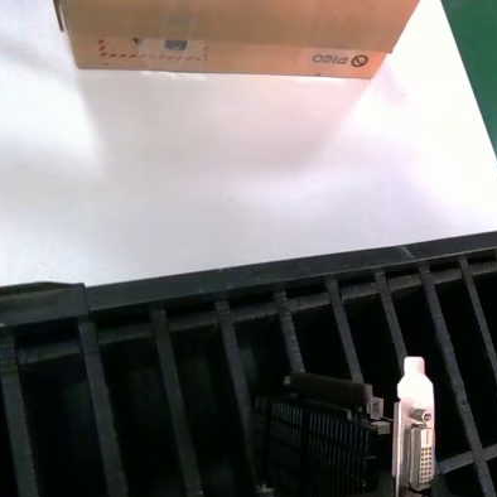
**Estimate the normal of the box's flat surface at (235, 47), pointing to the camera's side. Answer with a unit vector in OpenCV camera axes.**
(0.18, 0.93, -0.31)

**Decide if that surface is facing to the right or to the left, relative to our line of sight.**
right

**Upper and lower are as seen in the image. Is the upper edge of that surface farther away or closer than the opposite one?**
closer

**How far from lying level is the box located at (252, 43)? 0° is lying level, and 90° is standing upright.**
5 deg

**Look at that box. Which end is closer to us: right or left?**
left

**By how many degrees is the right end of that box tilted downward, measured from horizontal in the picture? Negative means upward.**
1

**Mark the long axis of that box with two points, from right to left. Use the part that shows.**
(415, 46) and (64, 40)

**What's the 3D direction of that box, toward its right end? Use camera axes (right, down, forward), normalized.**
(0.98, -0.15, 0.13)

